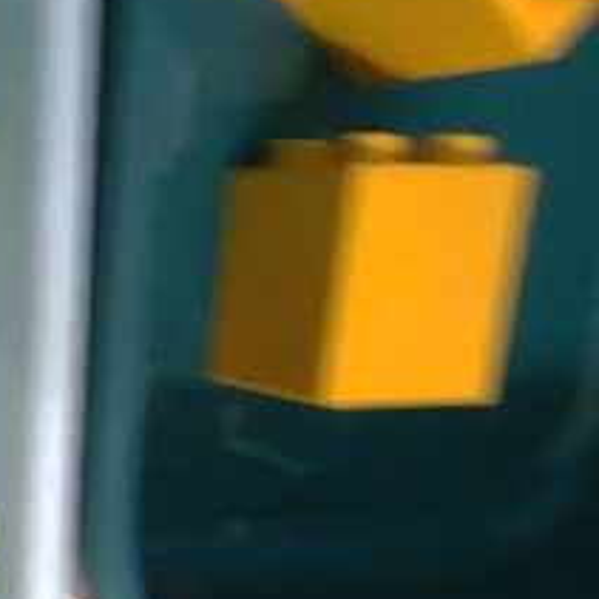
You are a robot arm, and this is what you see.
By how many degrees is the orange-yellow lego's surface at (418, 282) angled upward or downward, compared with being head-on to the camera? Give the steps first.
Normal (right, down, forward): [0.60, 0.10, -0.79]
Result: downward by 7°
